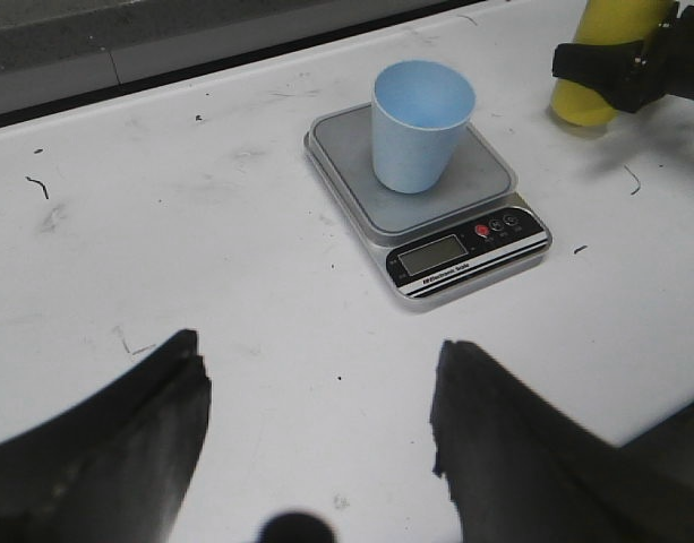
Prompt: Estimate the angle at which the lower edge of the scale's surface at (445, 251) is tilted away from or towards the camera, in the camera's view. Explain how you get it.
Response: Normal (right, down, forward): (0.14, -0.46, -0.88)
Result: 31 deg towards.

